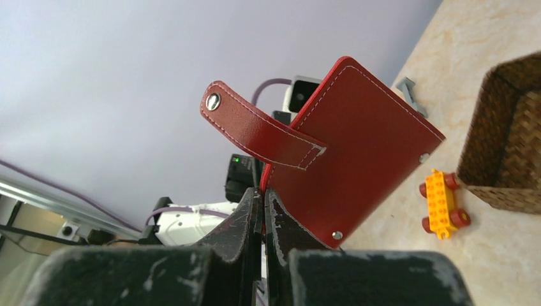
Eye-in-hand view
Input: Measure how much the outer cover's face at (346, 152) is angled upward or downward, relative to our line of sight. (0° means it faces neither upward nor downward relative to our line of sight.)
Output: Down by 28 degrees.
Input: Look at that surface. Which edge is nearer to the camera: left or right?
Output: Left.
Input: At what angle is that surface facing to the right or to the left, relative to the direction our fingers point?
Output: Right by 9 degrees.
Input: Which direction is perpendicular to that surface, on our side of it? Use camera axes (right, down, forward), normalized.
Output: (0.15, 0.43, -0.89)
